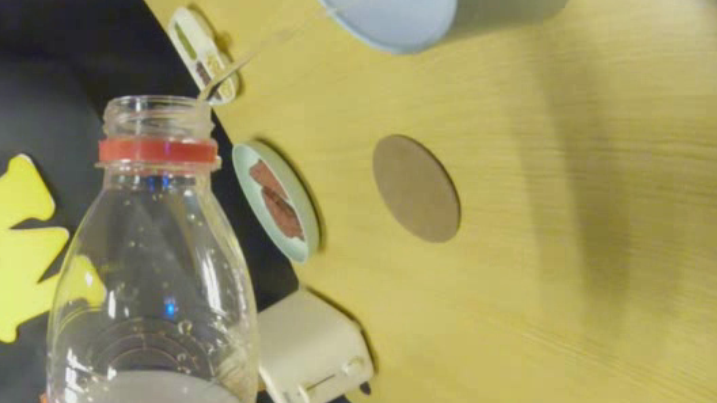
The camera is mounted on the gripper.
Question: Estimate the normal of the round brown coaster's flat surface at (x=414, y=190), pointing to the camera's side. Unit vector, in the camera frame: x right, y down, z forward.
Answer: [-0.83, 0.37, -0.42]

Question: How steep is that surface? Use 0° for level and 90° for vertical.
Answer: 1 deg

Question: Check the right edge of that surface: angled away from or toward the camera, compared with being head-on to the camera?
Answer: toward the camera

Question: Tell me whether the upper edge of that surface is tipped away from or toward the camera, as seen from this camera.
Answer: toward the camera

